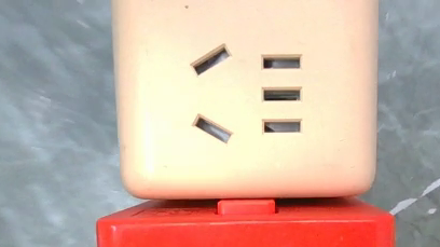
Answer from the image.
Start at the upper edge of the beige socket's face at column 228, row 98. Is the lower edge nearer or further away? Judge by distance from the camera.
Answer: nearer
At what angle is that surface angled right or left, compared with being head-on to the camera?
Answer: left by 4 degrees
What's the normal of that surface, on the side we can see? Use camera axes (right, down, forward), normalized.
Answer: (-0.09, -0.13, -0.99)
